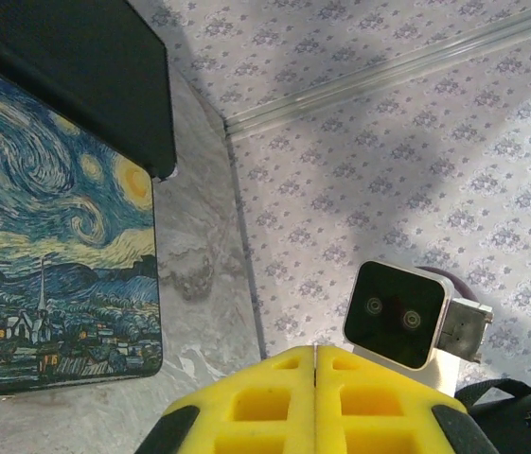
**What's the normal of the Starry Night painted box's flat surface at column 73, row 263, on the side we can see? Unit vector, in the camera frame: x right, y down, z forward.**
(0.91, -0.27, -0.31)

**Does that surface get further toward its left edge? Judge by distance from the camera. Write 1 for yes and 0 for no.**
0

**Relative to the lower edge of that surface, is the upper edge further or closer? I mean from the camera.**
further

